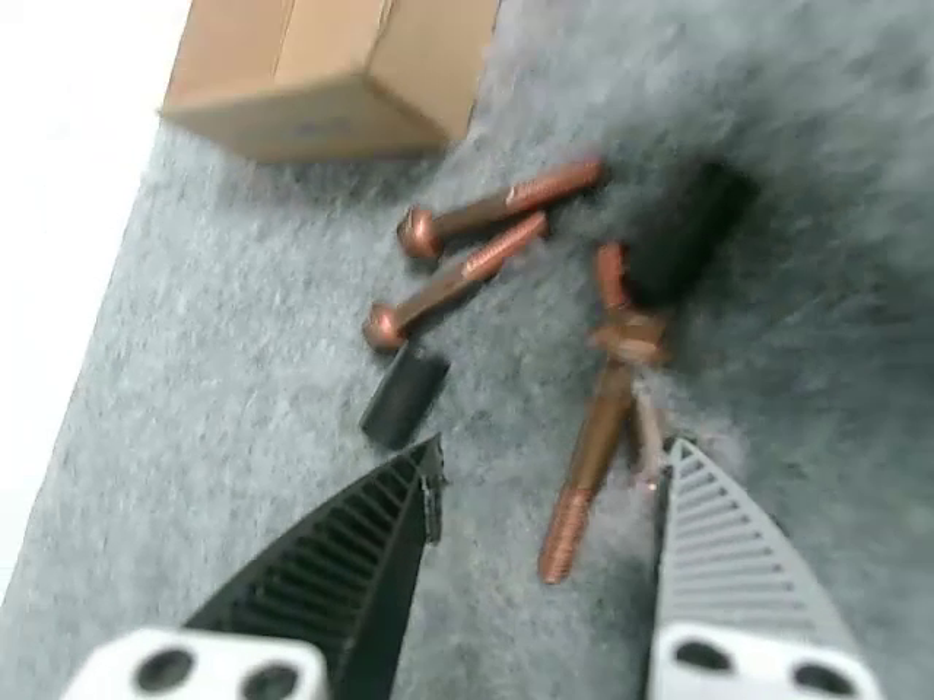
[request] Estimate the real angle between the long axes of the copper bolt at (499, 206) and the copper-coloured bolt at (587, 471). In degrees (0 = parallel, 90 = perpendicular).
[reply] 58 degrees
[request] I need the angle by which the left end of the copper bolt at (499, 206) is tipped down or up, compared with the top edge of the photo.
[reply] down by 22 degrees
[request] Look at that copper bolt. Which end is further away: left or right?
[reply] the left end
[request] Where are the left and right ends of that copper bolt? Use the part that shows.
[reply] (400, 245) and (602, 165)
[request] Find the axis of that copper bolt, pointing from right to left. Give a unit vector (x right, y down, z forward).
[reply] (-0.80, 0.20, 0.57)
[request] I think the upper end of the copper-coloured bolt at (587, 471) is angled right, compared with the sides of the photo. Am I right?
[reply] yep
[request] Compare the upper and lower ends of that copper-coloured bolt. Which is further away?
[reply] the lower end
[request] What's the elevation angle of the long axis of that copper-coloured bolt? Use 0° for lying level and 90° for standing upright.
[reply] 9 degrees
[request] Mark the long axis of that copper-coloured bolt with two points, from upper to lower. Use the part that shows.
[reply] (625, 363) and (547, 583)
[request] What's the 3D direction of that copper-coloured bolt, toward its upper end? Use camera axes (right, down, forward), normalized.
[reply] (0.28, -0.94, -0.20)
